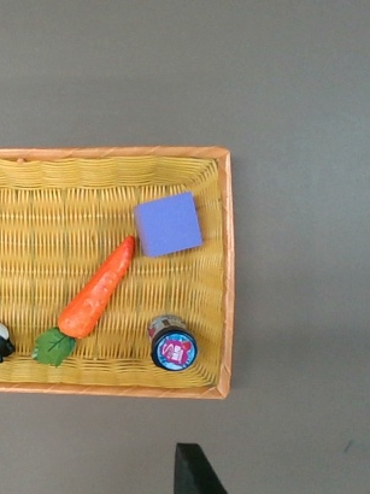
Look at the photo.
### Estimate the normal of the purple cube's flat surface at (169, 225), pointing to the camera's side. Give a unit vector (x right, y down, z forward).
(0.17, 0.01, -0.99)

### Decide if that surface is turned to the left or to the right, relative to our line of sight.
To the right

